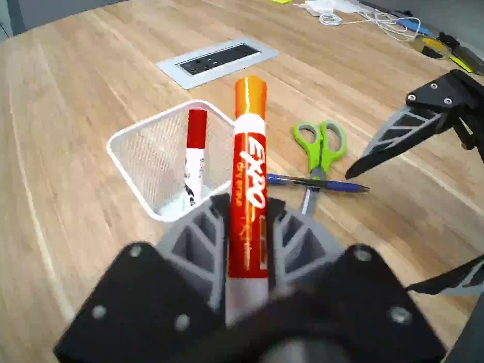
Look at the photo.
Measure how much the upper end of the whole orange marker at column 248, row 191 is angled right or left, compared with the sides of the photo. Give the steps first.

Ends: upper column 250, row 75; lower column 247, row 323
Result: 1 deg right

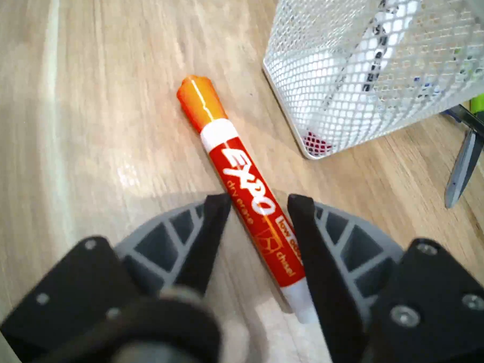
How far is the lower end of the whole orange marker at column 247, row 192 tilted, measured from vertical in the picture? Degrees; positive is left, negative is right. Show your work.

Ends: lower column 317, row 318; upper column 187, row 77
Result: -28

